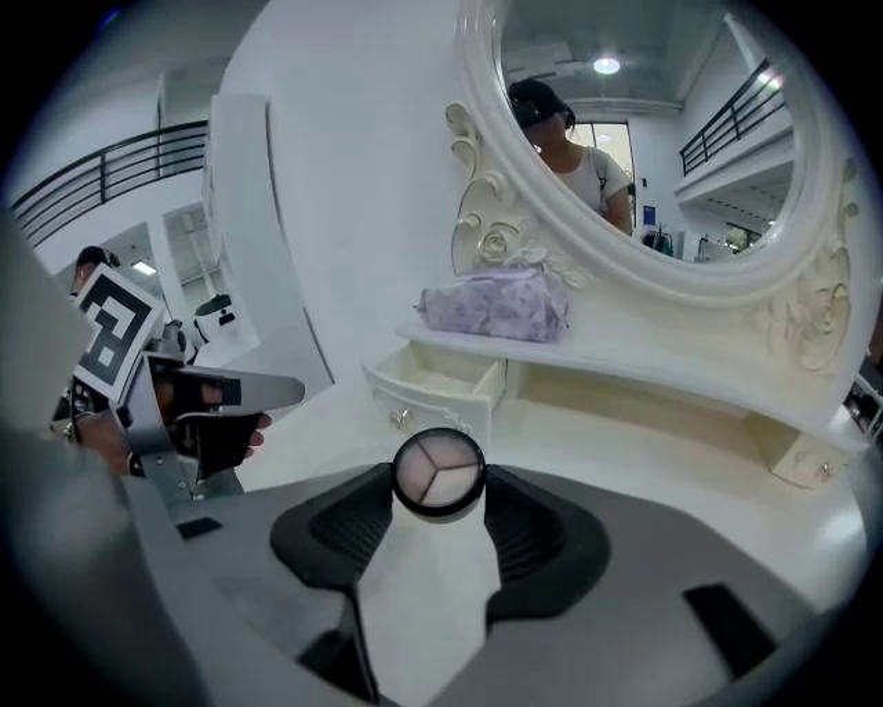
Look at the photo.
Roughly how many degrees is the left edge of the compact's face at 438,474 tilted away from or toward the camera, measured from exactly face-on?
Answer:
6 degrees away from the camera
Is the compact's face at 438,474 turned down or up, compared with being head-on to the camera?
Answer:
up
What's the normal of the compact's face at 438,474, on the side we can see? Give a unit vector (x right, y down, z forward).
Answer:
x=-0.10, y=-0.65, z=-0.75
